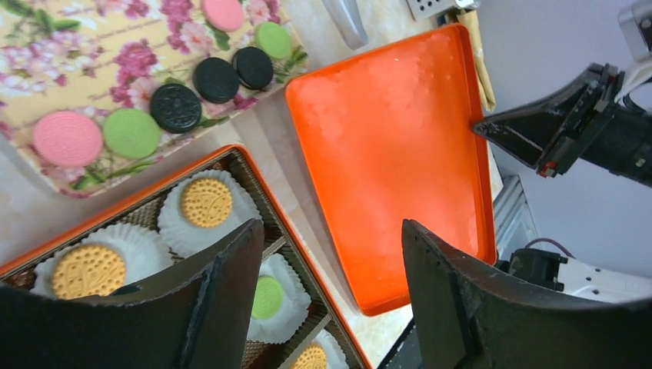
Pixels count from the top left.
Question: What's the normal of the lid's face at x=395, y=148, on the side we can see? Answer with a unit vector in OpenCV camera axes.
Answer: x=0.20, y=0.33, z=-0.92

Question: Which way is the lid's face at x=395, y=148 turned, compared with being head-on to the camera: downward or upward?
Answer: down

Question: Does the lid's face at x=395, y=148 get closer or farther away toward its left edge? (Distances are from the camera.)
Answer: closer

